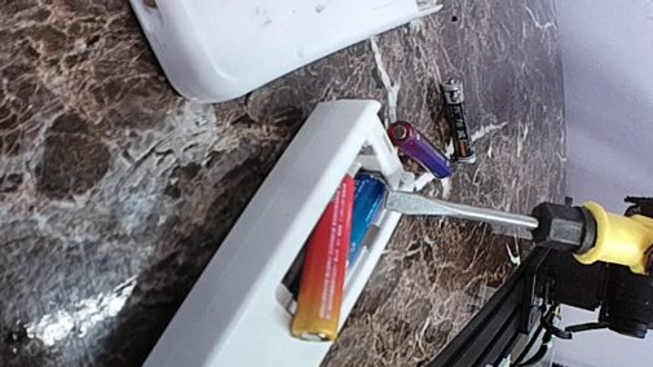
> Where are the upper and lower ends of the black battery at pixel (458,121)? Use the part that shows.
(449,80) and (466,163)
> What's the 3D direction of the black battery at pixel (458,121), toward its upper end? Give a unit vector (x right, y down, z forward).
(-0.29, -0.87, -0.40)
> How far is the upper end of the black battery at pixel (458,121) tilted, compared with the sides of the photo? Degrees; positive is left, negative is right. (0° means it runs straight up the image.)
11
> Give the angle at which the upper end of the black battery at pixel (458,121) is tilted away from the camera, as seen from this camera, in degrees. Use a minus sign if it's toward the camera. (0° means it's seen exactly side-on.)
-20
